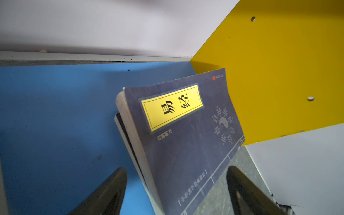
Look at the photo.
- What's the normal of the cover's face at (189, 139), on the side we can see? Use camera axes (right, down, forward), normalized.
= [0.54, -0.22, -0.81]
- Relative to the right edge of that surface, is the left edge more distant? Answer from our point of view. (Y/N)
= N
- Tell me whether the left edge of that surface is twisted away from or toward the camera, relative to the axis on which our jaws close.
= Toward.
